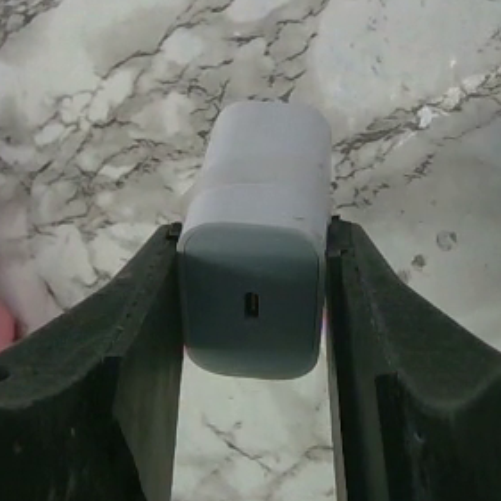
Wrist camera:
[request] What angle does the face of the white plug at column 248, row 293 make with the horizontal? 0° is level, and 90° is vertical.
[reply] 40 deg
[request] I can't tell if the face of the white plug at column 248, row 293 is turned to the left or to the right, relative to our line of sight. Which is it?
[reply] left
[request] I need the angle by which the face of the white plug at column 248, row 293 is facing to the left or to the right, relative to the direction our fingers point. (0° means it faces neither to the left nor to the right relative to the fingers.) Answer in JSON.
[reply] {"direction": "left", "degrees": 3}
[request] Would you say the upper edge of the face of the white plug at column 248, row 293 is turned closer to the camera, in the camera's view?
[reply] yes
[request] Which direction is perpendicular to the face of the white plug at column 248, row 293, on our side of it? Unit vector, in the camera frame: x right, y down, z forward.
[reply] (-0.11, 0.59, -0.80)
